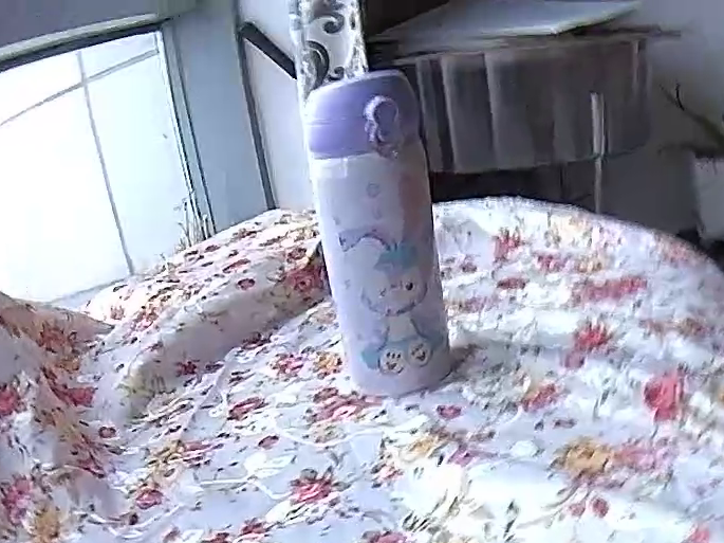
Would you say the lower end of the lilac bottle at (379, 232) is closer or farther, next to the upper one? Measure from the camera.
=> Farther.
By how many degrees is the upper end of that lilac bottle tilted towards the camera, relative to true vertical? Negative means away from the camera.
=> -1
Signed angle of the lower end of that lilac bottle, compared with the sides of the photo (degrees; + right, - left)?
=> 9
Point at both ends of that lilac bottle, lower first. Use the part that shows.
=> (406, 392) and (357, 75)
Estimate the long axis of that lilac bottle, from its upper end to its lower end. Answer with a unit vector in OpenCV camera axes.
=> x=0.19, y=0.94, z=0.29
